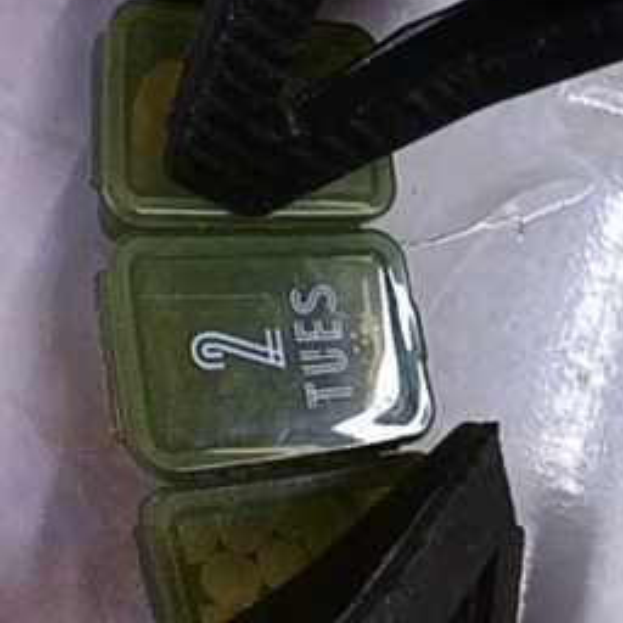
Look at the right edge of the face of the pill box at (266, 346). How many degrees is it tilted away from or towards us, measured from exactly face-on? 6 degrees away.
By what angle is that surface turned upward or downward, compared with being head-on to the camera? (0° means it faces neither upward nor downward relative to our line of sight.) 6 degrees up.
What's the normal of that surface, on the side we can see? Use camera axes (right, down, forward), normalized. [0.16, -0.15, -0.98]
